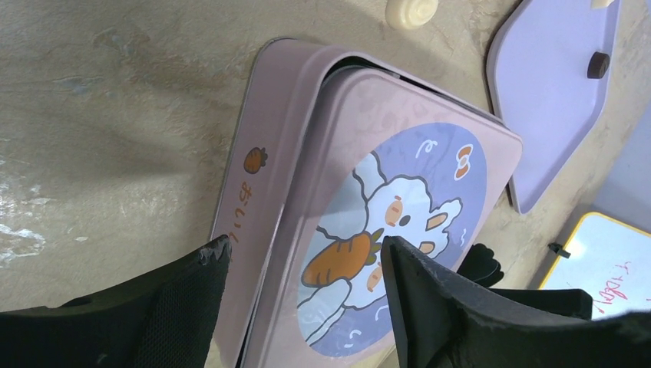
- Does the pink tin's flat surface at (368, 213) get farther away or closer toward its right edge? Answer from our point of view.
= farther away
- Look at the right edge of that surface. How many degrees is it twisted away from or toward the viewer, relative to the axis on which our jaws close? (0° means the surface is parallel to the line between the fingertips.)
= 36 degrees away
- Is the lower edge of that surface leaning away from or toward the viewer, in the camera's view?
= away
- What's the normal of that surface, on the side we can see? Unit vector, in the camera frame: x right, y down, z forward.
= (0.58, 0.38, -0.72)
